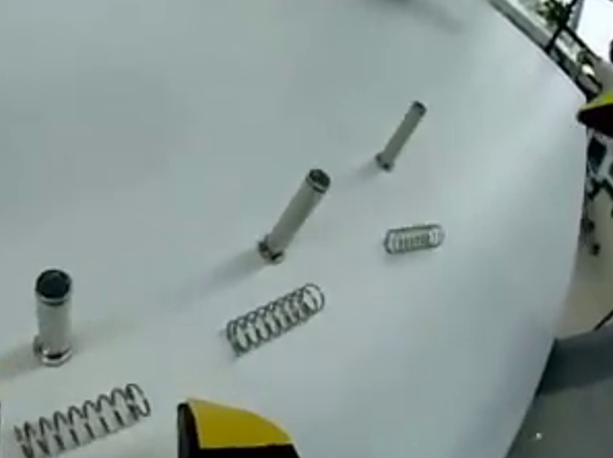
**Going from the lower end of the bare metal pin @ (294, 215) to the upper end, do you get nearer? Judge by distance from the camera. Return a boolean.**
true

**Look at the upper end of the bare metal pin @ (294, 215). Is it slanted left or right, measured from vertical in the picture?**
right

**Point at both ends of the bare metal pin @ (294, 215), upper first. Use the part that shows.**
(323, 172) and (264, 258)

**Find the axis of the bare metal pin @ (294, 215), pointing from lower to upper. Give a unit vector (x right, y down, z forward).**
(0.45, -0.58, -0.68)

